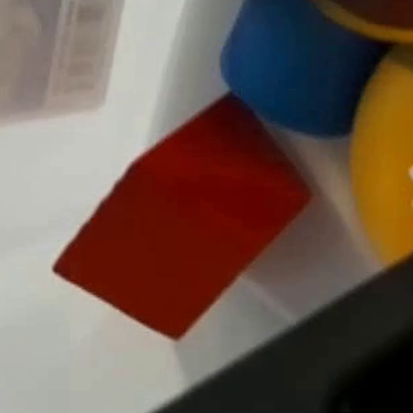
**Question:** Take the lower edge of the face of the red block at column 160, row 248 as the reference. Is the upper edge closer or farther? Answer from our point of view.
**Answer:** closer

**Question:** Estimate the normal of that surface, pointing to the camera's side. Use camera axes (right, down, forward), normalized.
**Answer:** [-0.24, 0.58, -0.77]

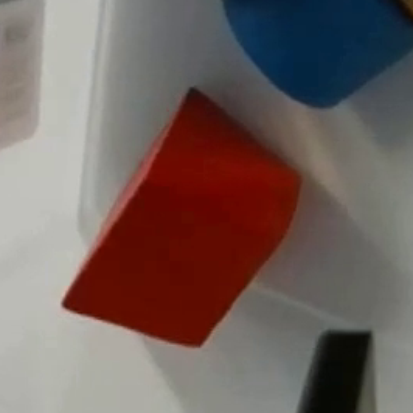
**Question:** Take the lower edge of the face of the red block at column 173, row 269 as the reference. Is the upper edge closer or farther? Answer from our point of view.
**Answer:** closer

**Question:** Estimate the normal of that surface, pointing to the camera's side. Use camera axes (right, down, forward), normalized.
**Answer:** [0.08, 0.57, -0.82]

